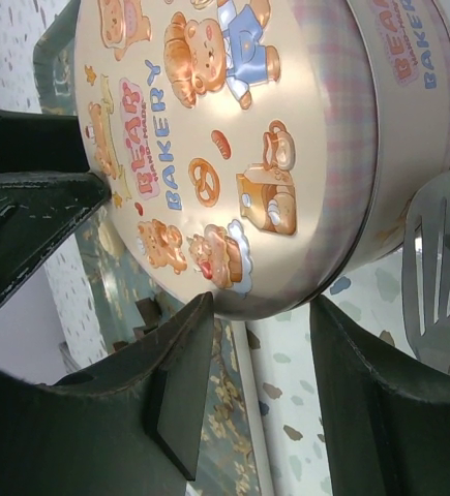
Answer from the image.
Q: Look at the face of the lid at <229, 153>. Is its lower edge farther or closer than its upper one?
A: Farther
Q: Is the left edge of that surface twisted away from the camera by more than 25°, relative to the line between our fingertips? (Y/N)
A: Y
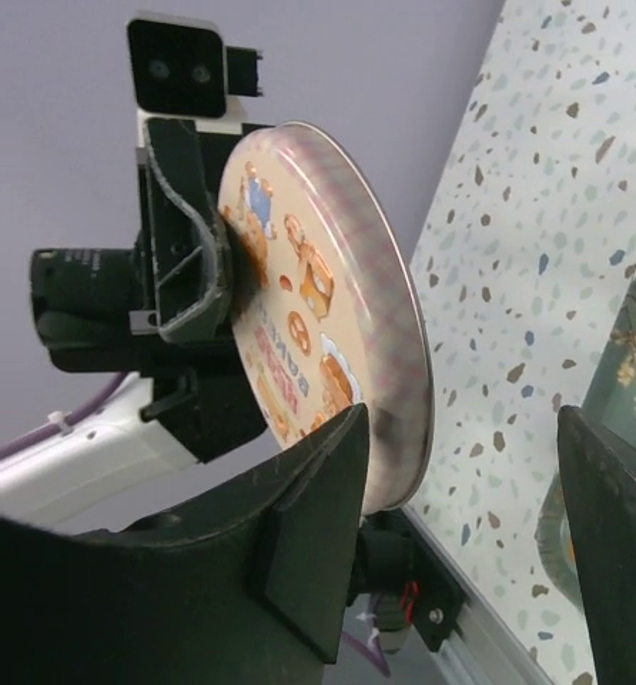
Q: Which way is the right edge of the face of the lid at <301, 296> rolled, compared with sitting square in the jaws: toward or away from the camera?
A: Toward the camera
